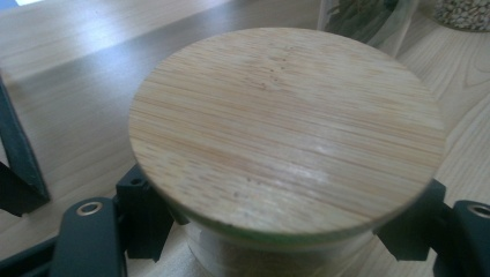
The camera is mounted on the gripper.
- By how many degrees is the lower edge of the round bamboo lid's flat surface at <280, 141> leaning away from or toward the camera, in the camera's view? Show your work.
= Normal (right, down, forward): [-0.05, -0.64, -0.77]
Result: 39° toward the camera
